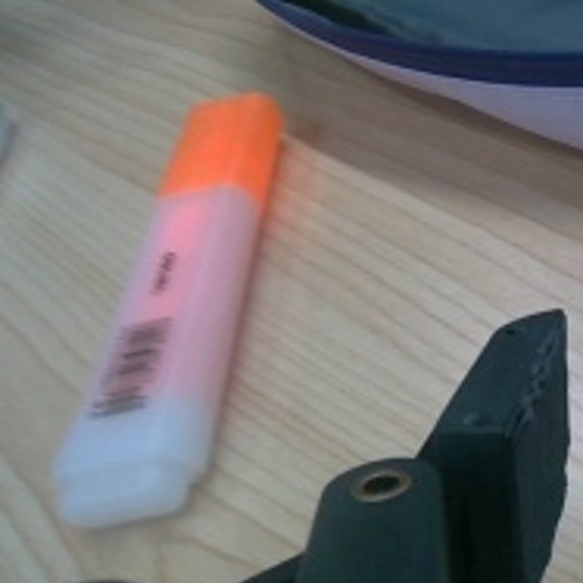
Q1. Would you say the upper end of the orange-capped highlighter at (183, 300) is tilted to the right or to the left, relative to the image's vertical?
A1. Right

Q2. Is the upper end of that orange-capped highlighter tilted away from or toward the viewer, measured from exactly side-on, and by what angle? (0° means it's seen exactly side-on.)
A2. Away by 41°

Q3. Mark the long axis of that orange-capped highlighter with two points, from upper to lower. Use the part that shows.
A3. (242, 88) and (120, 527)

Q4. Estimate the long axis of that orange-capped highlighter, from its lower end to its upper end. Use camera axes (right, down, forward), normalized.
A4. [0.11, -0.76, 0.64]

